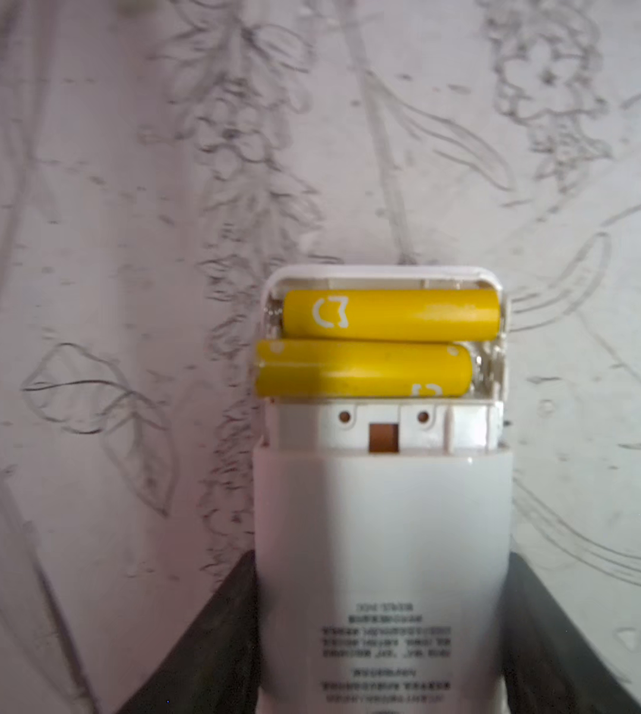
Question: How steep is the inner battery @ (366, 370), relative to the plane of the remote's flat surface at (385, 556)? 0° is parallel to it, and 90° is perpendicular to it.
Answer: 2°

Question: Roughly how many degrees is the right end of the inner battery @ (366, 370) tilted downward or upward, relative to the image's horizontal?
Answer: 0°

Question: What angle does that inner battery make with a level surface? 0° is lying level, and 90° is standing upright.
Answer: 15°

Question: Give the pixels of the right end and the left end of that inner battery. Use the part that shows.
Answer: (473, 370) and (256, 370)

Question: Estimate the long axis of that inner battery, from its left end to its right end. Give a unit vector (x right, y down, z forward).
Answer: (1.00, 0.00, -0.08)

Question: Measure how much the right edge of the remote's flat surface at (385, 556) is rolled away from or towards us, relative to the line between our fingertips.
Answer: away from us by 1°

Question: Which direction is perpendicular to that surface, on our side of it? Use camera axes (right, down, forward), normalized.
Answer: (-0.11, 0.06, -0.99)

